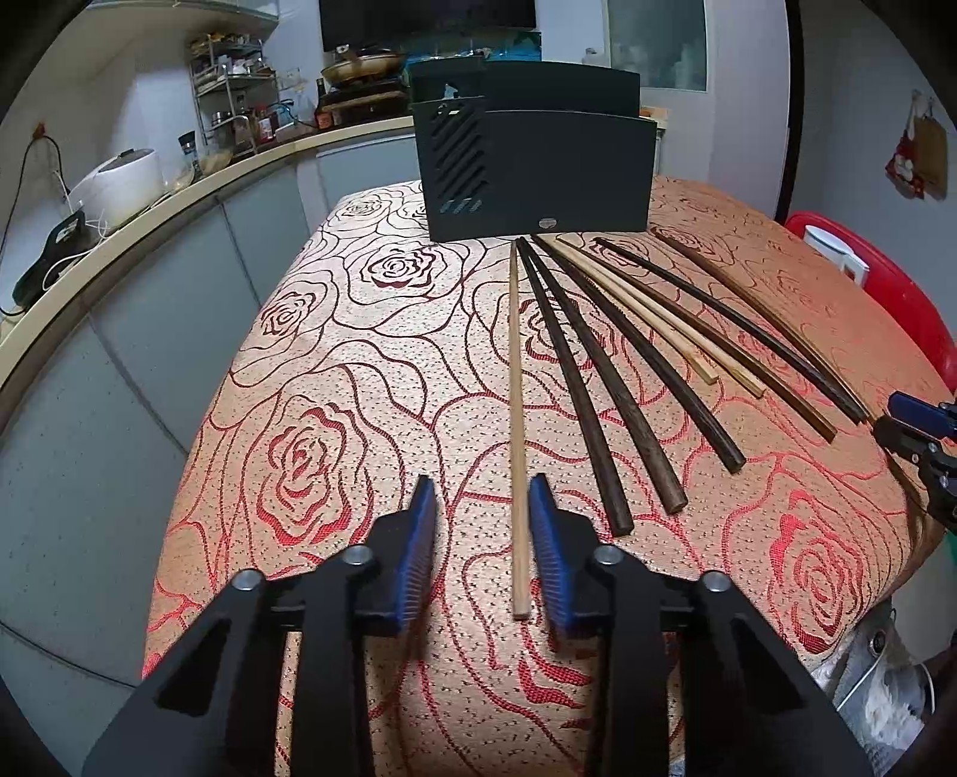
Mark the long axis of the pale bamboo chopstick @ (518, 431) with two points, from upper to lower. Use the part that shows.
(510, 241) and (519, 619)

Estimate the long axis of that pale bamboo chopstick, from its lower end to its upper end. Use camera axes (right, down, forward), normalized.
(0.05, -0.71, 0.71)

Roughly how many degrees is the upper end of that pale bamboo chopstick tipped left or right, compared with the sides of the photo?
Left by 1°

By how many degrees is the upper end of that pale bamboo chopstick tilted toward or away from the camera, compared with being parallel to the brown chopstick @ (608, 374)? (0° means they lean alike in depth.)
Away by 2°

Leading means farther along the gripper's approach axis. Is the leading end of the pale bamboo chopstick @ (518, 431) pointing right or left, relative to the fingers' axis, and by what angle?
Right by 4°

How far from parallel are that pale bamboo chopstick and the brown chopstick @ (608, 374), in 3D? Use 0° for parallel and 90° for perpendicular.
12°

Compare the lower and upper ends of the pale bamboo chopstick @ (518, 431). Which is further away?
Upper

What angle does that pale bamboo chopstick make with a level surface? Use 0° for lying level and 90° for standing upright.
0°

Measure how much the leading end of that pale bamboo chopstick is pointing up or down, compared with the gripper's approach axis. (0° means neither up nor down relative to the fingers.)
Up by 31°

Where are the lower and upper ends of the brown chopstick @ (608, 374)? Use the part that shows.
(678, 511) and (525, 243)

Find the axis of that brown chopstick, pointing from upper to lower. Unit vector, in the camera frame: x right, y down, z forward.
(0.15, 0.69, -0.71)

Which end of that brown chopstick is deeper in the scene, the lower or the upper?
Upper

